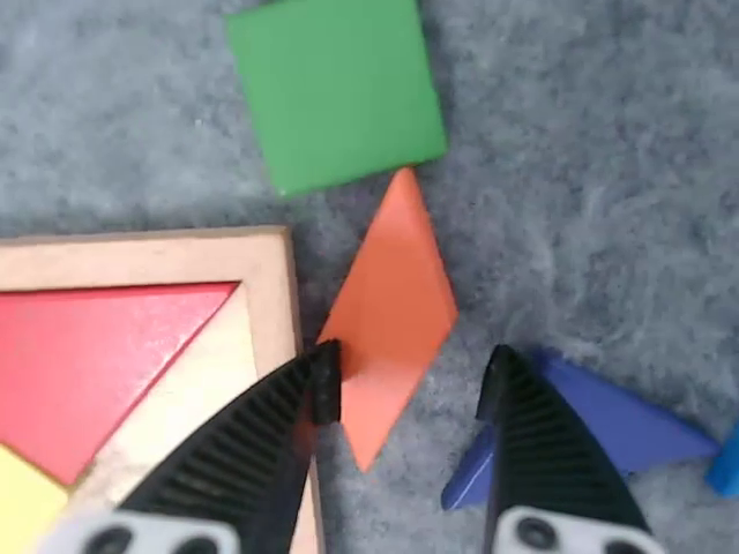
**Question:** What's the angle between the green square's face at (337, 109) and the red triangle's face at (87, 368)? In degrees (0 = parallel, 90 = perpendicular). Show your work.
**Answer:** Normal (right, down, forward): x=-0.03, y=0.29, z=-0.96
Other normal: x=-0.02, y=0.34, z=-0.94
Result: 3 degrees

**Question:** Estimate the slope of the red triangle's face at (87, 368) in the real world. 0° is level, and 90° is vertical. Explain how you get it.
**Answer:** Normal (right, down, forward): x=-0.02, y=0.34, z=-0.94
Up: x=-0.04, y=0.33, z=-0.94
Result: 1 degree

